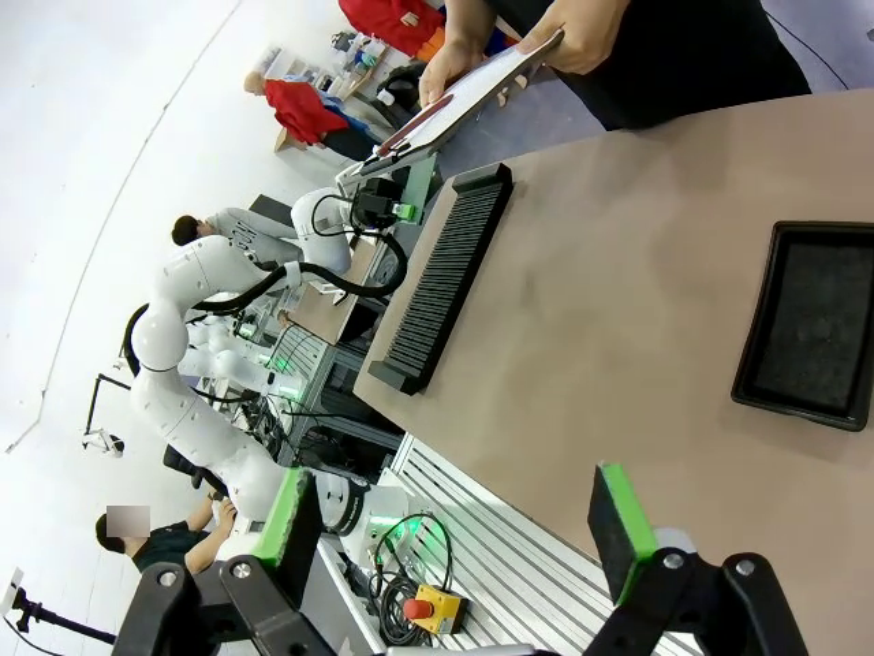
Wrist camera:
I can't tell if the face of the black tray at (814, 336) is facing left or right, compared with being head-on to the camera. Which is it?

Left

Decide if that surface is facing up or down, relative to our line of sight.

Up

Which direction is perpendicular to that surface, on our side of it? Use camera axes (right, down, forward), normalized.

x=-0.79, y=-0.39, z=-0.48

